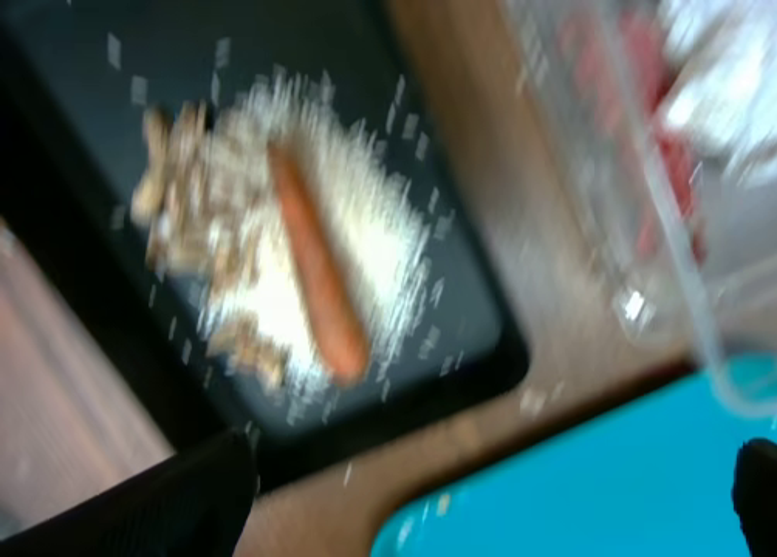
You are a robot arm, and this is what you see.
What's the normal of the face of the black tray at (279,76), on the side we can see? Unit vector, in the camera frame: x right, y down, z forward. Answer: (-0.08, 0.27, -0.96)
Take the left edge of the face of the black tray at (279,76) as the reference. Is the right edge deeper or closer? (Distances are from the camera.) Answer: closer
